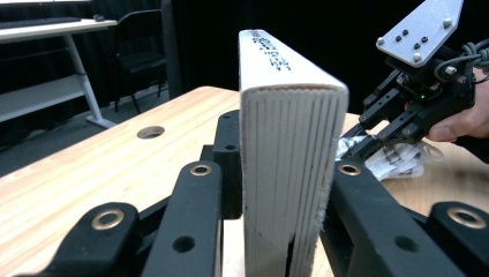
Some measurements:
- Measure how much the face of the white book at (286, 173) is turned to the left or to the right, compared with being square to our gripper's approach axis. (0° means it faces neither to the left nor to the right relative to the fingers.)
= To the left by 1°.
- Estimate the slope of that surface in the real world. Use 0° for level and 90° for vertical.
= 87°.
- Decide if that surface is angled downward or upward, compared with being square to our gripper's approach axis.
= Downward.
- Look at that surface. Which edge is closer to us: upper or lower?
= The upper edge.
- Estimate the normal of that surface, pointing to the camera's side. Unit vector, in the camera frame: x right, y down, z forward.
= [-0.01, 0.46, -0.89]
